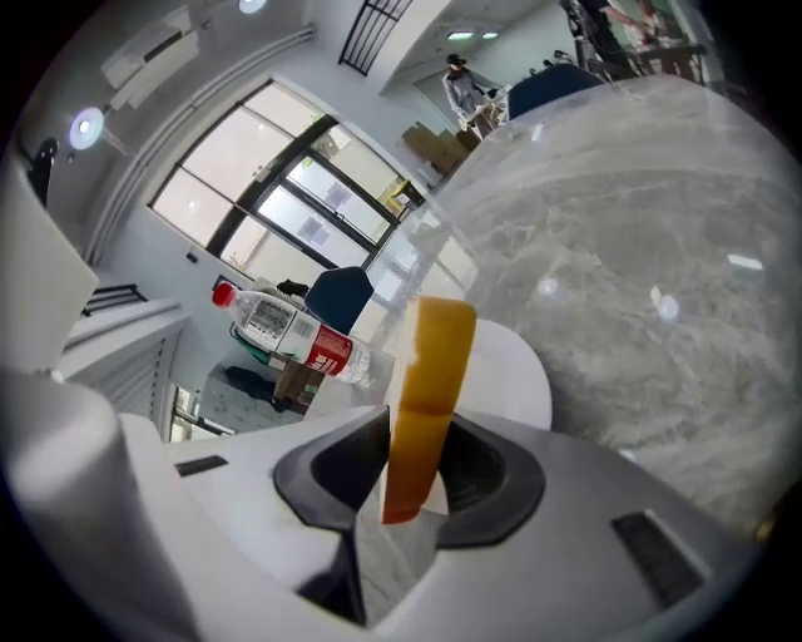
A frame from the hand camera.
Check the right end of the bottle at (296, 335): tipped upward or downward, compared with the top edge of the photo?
down

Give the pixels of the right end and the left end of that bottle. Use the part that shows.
(372, 371) and (215, 289)

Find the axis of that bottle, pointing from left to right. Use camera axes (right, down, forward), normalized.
(0.75, 0.48, 0.45)

